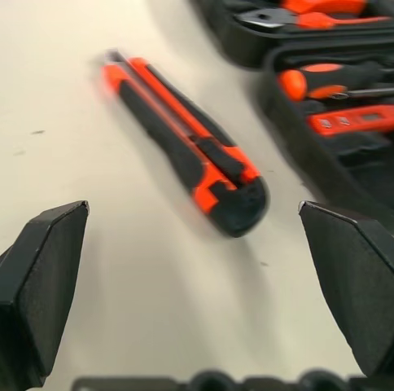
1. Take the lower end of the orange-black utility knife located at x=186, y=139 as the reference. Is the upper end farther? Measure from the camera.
yep
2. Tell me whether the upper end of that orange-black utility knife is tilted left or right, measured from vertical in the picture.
left
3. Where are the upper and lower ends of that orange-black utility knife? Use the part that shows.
x=112, y=49 and x=256, y=224
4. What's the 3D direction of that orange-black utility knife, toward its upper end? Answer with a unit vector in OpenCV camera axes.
x=-0.56, y=-0.74, z=0.38
